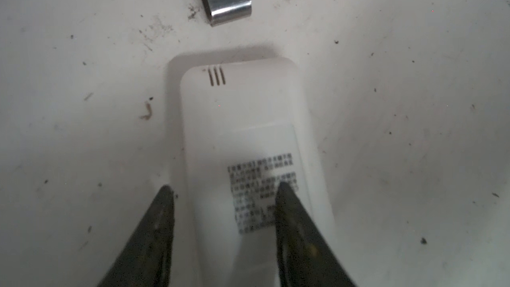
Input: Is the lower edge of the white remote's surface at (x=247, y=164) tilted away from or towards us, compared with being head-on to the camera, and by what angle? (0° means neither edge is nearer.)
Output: away by 3 degrees
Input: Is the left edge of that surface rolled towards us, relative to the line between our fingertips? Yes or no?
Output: yes
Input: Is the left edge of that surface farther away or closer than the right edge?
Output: closer
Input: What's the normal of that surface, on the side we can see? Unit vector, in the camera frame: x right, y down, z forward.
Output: (0.28, -0.01, -0.96)
